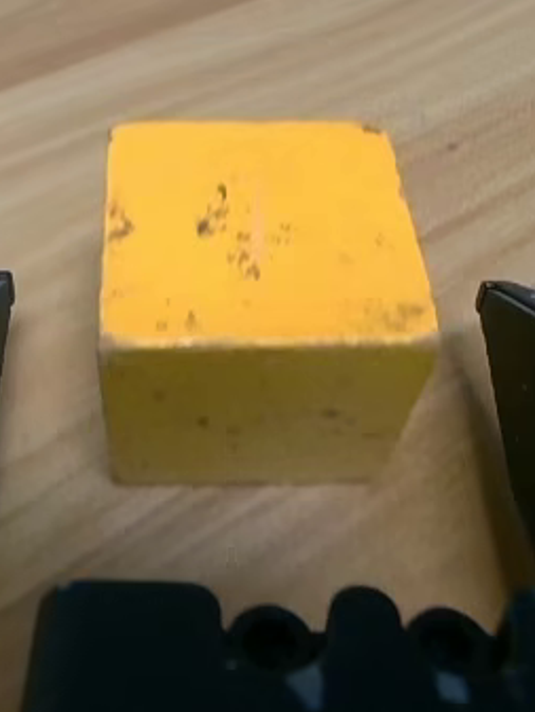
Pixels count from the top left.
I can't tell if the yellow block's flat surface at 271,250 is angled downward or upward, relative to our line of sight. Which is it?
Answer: up
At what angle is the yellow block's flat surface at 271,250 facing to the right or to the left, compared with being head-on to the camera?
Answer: right by 8 degrees
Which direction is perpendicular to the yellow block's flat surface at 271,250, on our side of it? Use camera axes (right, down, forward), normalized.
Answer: x=0.10, y=-0.56, z=-0.82
